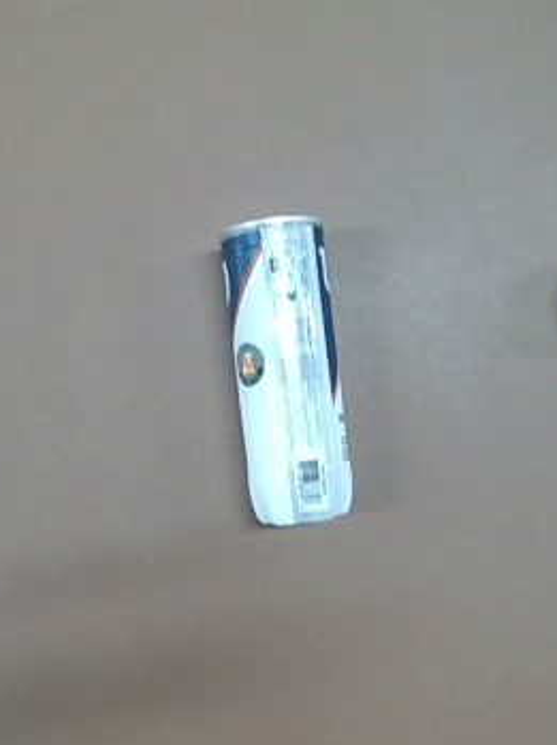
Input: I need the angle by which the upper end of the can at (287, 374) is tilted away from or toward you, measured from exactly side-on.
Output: away by 2 deg
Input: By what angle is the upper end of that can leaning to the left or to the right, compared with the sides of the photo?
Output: left by 7 deg
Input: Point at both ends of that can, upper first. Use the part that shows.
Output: (267, 218) and (306, 523)
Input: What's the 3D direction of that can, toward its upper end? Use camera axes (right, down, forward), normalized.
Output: [-0.13, -0.99, 0.04]
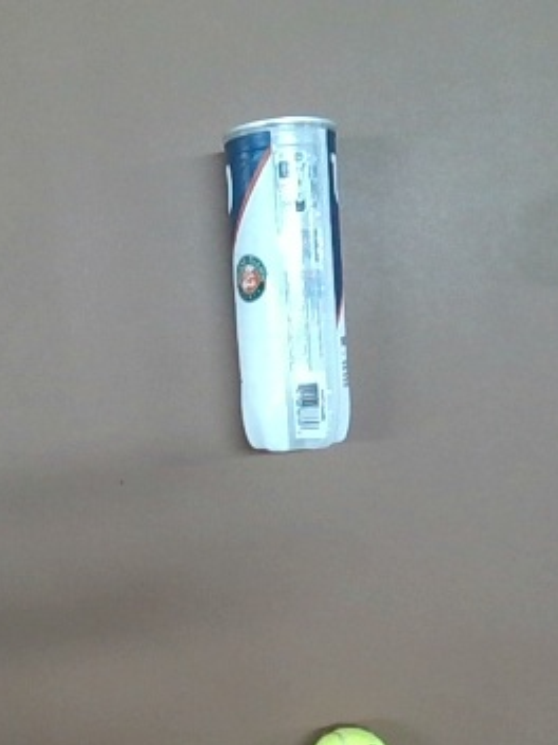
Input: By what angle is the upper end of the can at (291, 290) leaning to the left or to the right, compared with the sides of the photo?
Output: left by 3 deg
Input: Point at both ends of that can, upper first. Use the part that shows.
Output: (282, 117) and (299, 448)
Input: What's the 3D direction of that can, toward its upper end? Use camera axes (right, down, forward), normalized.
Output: [-0.06, -1.00, -0.06]
